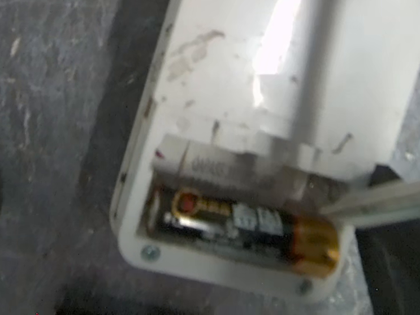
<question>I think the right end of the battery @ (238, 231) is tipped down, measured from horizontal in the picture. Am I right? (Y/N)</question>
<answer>Y</answer>
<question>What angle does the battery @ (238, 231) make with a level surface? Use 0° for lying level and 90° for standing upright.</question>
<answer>2 degrees</answer>
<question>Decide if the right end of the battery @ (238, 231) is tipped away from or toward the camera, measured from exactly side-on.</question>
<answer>away</answer>
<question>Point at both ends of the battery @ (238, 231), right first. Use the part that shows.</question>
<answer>(340, 258) and (147, 207)</answer>
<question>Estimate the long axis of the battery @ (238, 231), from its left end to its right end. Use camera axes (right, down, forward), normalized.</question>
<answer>(0.95, 0.20, 0.23)</answer>
